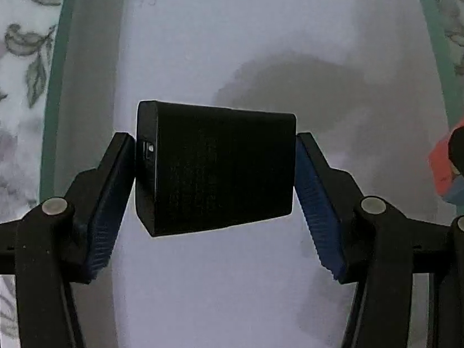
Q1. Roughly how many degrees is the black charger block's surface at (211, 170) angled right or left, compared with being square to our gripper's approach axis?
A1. 19 degrees right

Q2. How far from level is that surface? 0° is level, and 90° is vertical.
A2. 17 degrees

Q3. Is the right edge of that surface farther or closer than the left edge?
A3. farther

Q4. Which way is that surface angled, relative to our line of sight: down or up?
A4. down

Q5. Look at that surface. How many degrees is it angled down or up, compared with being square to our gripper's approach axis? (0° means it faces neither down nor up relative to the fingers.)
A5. 24 degrees up

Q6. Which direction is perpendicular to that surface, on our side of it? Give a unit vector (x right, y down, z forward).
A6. x=0.38, y=0.18, z=-0.91

